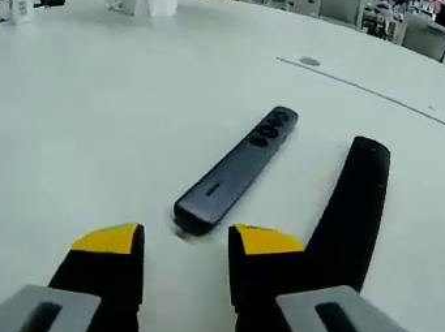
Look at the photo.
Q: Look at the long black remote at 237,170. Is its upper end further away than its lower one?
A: Yes.
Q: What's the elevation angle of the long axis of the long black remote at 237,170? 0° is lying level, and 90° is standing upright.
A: 1°.
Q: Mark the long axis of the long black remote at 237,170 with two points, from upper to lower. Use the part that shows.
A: 290,108 and 181,229
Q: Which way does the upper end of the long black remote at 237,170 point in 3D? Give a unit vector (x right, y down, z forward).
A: (0.52, -0.52, 0.68)
